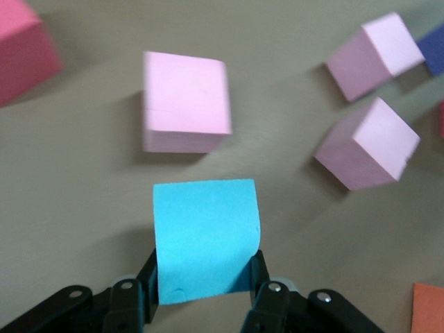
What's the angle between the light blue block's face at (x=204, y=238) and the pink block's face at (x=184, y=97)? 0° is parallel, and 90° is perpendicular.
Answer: 7°
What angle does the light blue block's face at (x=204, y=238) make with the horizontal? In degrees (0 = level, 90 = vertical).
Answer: 6°
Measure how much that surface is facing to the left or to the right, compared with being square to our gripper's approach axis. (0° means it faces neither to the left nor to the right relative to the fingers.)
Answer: 14° to the right
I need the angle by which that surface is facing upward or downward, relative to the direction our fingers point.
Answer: 20° upward
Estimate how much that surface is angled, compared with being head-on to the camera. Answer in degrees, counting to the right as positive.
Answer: 8
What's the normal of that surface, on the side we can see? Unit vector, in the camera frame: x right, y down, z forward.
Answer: (0.20, -0.27, -0.94)
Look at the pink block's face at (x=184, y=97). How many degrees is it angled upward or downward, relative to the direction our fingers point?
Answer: 17° upward
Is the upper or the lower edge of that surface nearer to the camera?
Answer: the lower edge
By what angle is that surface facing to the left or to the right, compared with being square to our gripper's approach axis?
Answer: 20° to the right
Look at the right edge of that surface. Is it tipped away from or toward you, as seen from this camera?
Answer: away from me
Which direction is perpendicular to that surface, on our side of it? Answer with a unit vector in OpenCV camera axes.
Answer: (0.31, -0.21, -0.93)
